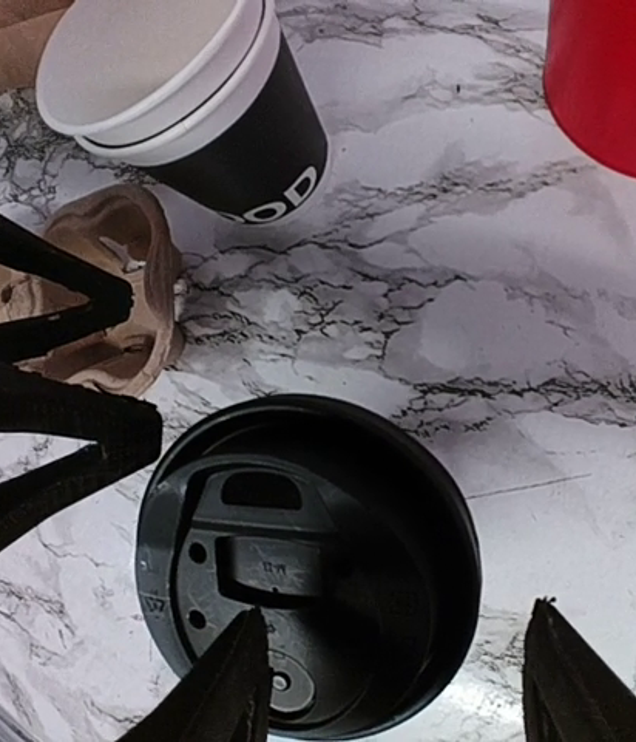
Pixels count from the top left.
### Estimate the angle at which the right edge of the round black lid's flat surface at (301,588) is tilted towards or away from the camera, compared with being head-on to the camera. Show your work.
Normal (right, down, forward): (-0.38, -0.03, -0.92)
Result: 26° towards the camera

